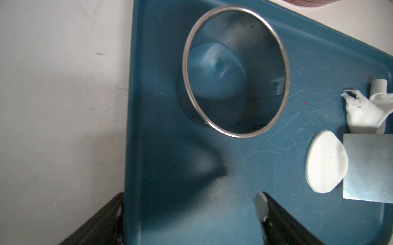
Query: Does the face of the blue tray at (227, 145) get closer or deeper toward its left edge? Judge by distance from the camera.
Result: closer
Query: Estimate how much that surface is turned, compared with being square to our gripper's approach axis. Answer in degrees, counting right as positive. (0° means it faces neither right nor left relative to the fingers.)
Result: 22
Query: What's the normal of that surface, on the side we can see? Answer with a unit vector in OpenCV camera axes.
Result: [0.35, 0.04, -0.93]
